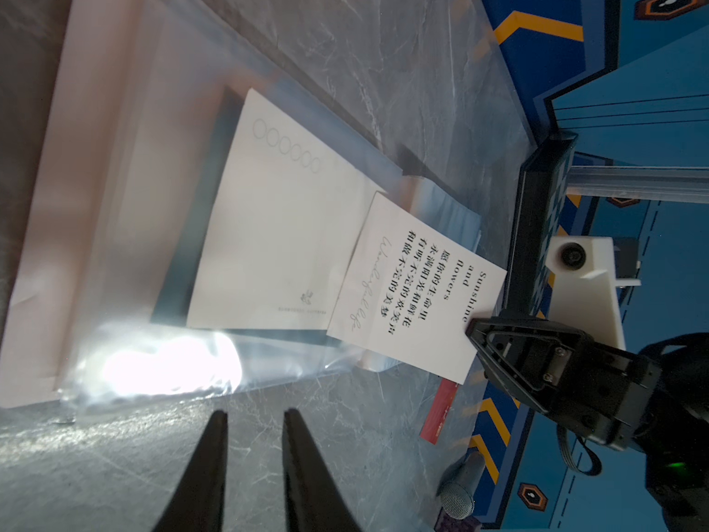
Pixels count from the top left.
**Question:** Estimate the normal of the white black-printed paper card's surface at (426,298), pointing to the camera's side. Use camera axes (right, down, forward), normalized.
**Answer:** x=0.54, y=0.21, z=-0.82

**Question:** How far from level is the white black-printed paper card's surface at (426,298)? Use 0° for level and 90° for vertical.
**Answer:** 24 degrees

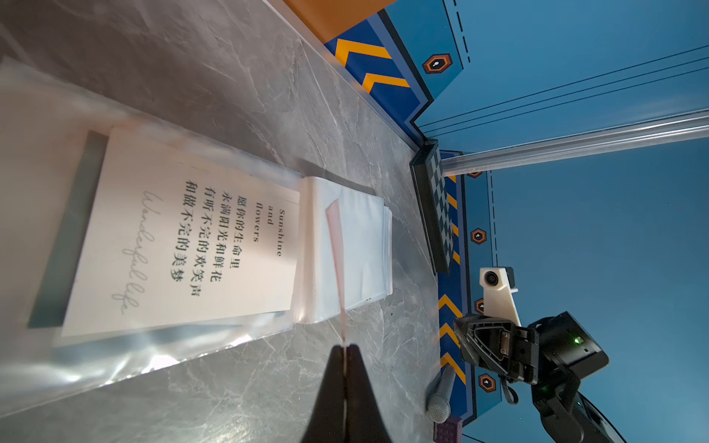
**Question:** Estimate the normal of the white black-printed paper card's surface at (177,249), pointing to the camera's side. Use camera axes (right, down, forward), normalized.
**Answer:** x=0.84, y=-0.08, z=-0.54

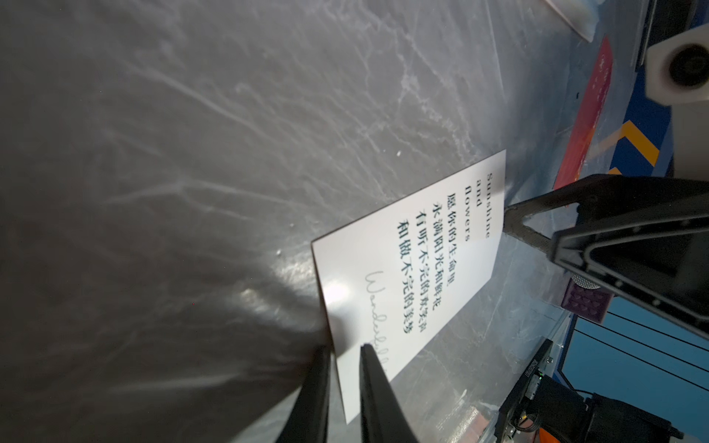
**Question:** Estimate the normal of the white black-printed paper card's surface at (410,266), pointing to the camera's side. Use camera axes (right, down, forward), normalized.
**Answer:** x=0.63, y=0.25, z=-0.73

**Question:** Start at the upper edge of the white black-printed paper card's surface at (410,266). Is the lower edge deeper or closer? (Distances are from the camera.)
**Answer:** deeper

